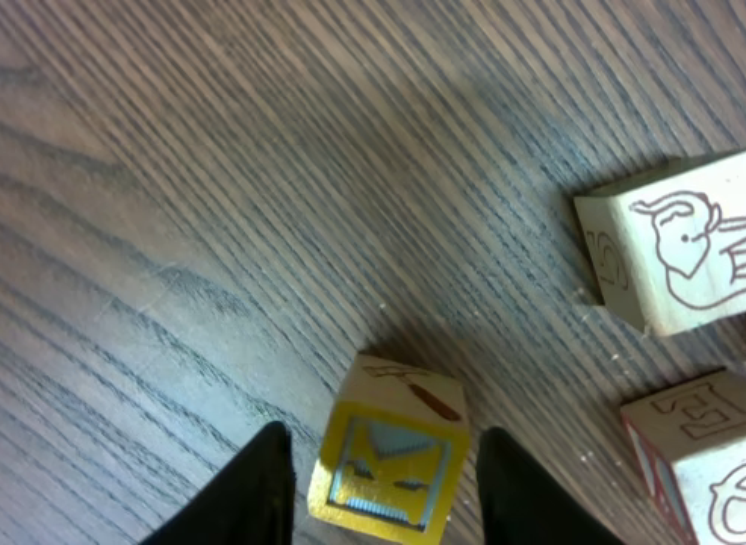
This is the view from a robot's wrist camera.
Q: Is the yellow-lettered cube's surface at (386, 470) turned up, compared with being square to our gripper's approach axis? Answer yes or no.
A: Yes.
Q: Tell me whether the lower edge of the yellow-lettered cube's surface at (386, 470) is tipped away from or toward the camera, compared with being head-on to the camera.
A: Away.
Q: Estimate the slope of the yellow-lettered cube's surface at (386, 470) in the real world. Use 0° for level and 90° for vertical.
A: 3 degrees.
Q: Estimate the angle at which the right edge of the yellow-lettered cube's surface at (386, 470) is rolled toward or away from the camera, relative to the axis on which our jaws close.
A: 1 degree toward.
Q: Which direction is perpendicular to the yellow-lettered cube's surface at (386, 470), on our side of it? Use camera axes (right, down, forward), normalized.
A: [-0.08, 0.09, -0.99]
